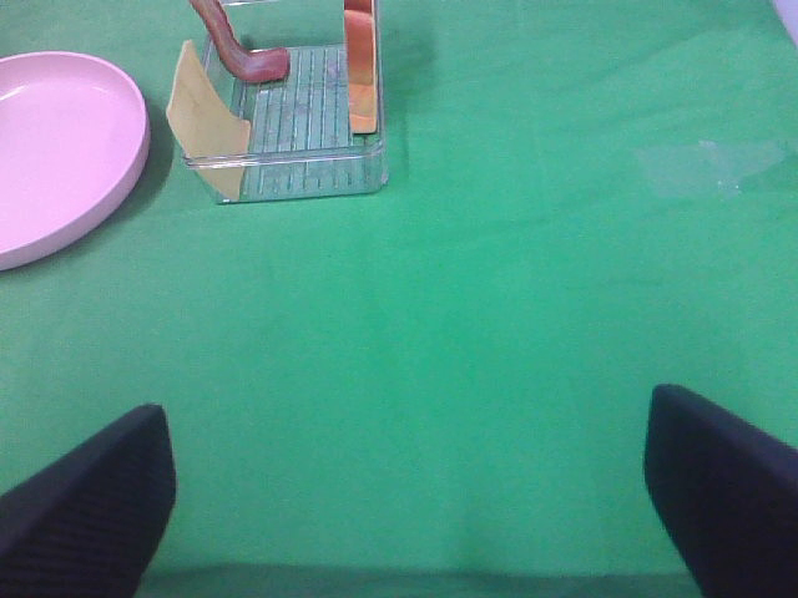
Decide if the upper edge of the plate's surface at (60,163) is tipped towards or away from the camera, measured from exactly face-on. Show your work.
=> Normal (right, down, forward): x=-0.07, y=-0.52, z=-0.85
Result: Away from the camera
